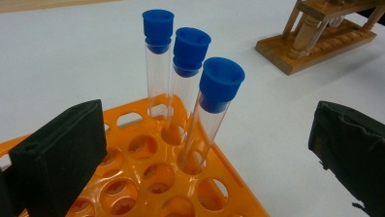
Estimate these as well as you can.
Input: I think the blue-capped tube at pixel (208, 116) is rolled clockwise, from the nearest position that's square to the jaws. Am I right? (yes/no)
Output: Yes
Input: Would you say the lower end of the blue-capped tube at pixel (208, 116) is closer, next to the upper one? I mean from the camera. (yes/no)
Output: No
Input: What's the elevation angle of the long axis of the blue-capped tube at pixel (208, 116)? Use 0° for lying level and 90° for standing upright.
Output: 87 degrees
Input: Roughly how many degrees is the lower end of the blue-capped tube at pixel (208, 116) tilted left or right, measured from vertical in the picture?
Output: 21 degrees left
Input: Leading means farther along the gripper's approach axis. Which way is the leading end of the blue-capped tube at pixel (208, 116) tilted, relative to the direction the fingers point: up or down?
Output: Down
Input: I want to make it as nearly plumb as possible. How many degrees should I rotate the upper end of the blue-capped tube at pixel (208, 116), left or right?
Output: Turn it 3 degrees left
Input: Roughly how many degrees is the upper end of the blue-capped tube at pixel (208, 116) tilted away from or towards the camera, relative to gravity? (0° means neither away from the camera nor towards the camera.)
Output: 1 degree away
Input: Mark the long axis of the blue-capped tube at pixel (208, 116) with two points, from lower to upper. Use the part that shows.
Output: (186, 173) and (229, 59)
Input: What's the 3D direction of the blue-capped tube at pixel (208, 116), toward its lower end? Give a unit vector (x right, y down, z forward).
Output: (-0.18, 0.65, 0.74)
